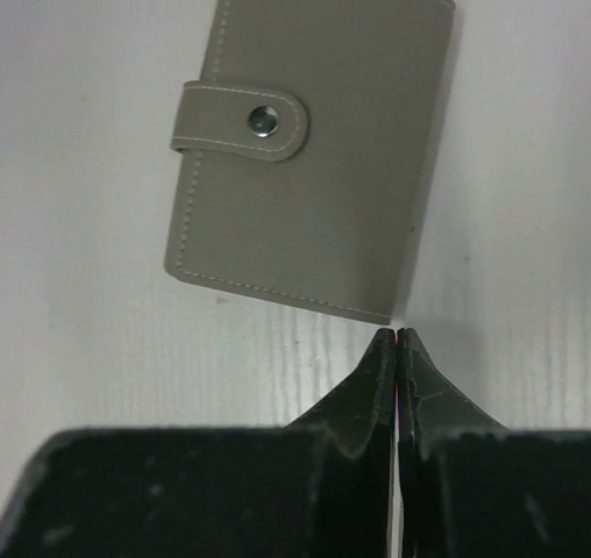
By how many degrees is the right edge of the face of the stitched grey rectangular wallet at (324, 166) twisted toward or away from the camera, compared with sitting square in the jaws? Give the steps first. Normal (right, down, forward): (-0.22, 0.04, -0.97)
Line between the fingertips: (0.98, 0.00, -0.21)
Result: 1 degree toward
